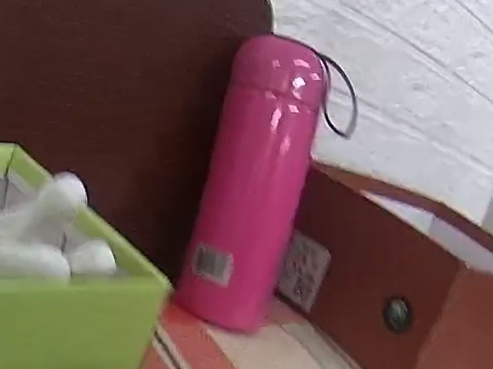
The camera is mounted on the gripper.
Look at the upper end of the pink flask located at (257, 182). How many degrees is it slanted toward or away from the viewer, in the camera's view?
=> 1 degree away from the viewer
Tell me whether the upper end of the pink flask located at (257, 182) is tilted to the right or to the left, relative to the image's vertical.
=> To the right
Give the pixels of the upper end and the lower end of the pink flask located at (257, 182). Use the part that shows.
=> (286, 39) and (218, 325)
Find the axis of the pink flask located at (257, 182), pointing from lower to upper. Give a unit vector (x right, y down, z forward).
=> (0.27, -0.96, 0.00)
